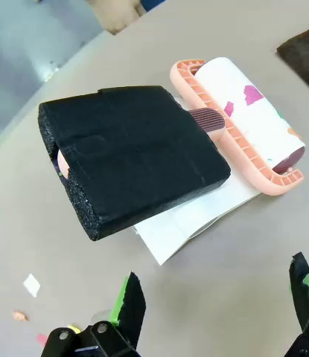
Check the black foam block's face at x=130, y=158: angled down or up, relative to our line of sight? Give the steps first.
Normal (right, down, forward): x=0.32, y=-0.53, z=-0.78
Result: up
